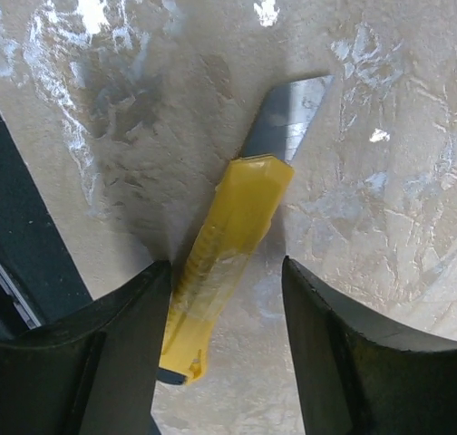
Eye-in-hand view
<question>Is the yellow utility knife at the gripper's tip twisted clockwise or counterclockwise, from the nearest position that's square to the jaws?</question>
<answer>Clockwise</answer>
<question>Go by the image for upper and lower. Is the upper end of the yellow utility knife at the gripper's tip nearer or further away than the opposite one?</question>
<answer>Nearer</answer>
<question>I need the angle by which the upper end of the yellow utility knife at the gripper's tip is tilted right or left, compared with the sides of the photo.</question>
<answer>Right by 24 degrees</answer>
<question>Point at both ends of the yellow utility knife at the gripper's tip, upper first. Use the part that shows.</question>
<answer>(305, 64) and (165, 381)</answer>
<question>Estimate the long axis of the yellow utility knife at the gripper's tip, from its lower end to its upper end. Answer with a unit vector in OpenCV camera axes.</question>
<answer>x=0.37, y=-0.86, z=-0.36</answer>
